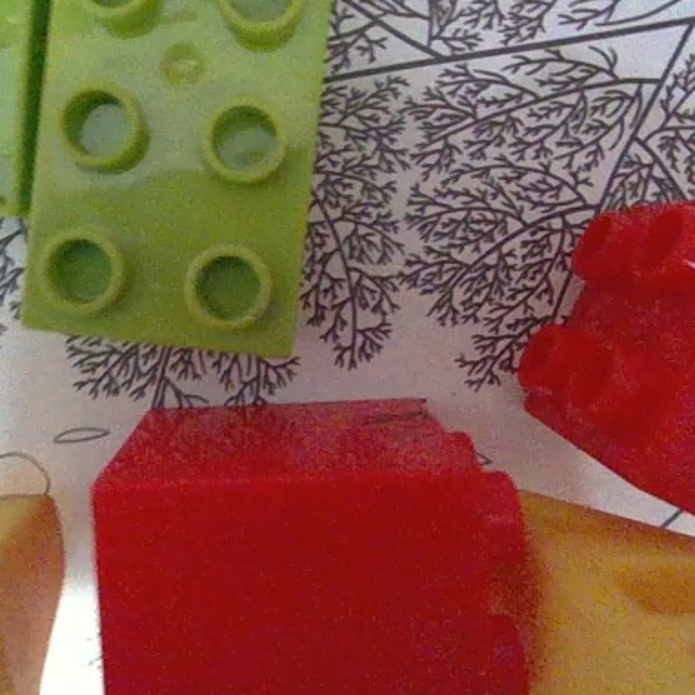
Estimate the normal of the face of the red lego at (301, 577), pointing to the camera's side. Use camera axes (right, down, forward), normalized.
[0.11, 0.13, -0.99]
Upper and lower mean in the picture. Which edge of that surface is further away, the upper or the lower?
the lower edge
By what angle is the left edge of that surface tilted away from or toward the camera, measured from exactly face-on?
2° toward the camera
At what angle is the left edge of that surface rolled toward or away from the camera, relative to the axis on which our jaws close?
1° away from the camera
